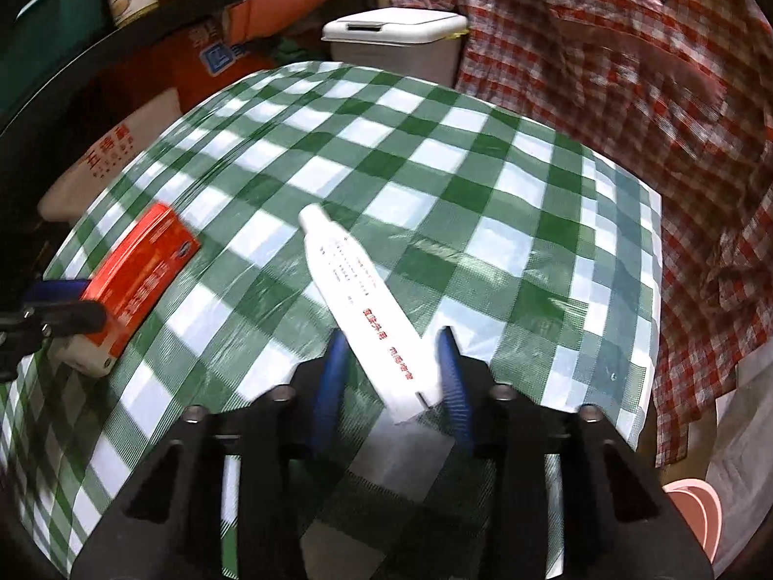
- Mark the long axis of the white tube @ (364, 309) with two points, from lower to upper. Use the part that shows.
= (425, 410) and (308, 205)
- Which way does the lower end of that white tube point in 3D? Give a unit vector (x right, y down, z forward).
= [0.49, 0.78, -0.40]
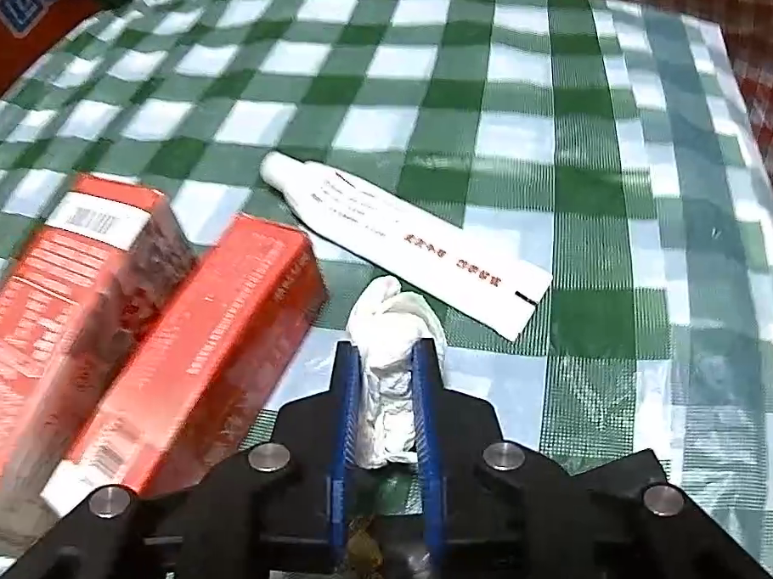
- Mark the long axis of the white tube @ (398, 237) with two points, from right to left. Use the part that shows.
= (535, 311) and (261, 162)
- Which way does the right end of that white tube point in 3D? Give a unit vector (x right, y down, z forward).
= [0.81, 0.48, -0.32]
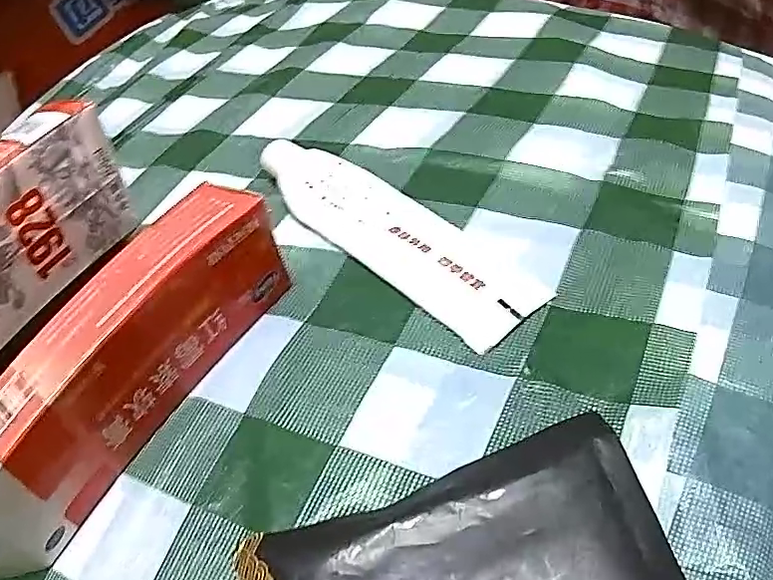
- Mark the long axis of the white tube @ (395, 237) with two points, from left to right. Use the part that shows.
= (263, 150) and (525, 330)
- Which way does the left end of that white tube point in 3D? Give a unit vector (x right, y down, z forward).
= [-0.66, -0.51, 0.56]
